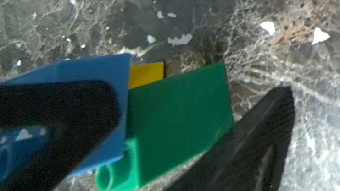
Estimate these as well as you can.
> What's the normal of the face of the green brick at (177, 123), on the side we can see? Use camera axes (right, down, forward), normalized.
x=0.51, y=-0.10, z=-0.85
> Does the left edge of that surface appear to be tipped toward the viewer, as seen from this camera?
yes
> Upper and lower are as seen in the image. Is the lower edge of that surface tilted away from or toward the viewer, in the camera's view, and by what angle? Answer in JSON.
{"direction": "toward", "degrees": 4}
